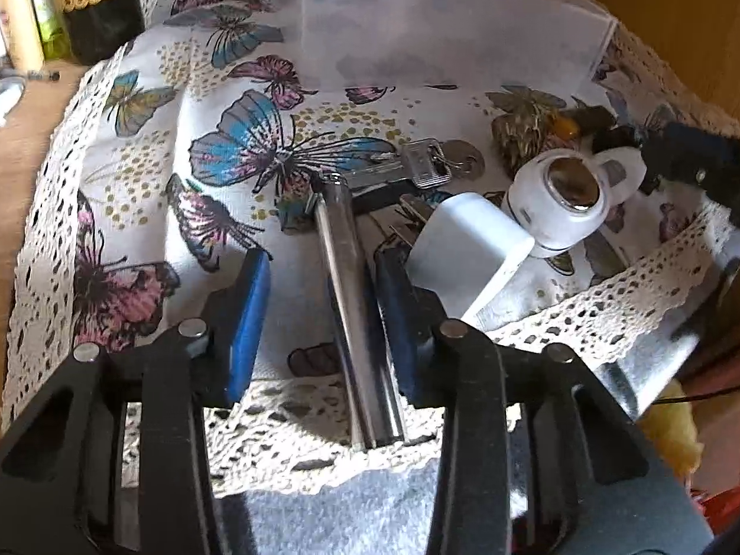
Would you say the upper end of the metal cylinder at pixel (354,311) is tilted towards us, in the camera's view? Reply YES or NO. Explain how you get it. Ends: upper (325,173); lower (382,446)
Axis, lower to upper (right, down, forward): [-0.22, -0.88, 0.42]
Result: NO
